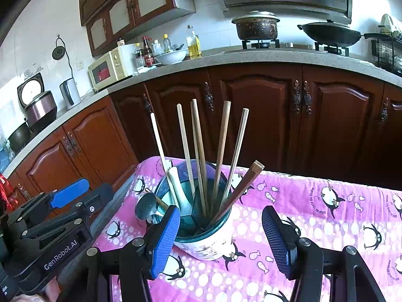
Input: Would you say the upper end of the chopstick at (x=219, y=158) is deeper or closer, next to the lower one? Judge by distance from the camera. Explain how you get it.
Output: Ends: upper (x=227, y=101); lower (x=212, y=215)
Axis, lower to upper (right, down, forward): x=0.09, y=-0.95, z=-0.30
Result: closer
